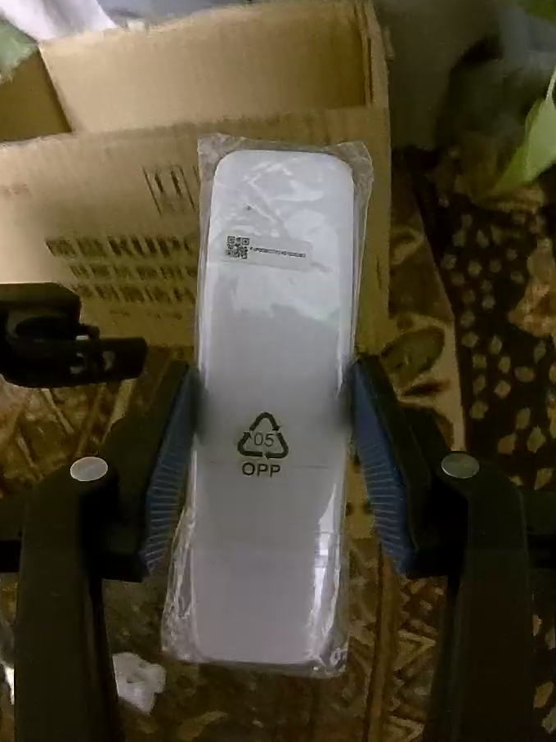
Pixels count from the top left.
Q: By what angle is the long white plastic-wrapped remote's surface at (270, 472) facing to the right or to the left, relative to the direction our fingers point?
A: 6 degrees left
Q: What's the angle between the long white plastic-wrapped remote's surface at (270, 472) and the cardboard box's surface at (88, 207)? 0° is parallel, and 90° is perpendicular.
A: 67 degrees
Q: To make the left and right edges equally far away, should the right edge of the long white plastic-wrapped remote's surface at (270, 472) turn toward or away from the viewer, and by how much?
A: turn it 5 degrees away from the viewer
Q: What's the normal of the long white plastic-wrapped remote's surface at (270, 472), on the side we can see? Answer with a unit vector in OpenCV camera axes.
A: [-0.07, -0.13, -0.99]
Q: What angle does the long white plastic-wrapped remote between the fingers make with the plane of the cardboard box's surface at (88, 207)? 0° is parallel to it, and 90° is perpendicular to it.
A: 66 degrees
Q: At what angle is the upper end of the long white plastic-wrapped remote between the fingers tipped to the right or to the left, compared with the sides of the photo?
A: 3 degrees right
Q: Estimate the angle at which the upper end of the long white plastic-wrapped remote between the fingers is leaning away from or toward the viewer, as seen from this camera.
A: 3 degrees away
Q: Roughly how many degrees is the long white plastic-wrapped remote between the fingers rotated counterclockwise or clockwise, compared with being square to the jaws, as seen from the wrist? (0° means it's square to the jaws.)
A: 3 degrees CW
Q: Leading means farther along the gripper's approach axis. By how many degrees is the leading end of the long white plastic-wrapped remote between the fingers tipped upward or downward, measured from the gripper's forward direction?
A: 54 degrees up
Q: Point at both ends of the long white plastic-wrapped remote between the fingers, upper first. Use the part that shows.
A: (283, 150) and (259, 666)
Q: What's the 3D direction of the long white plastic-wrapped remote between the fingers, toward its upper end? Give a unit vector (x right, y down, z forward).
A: [0.04, -0.99, 0.11]
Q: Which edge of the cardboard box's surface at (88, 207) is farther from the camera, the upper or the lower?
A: lower
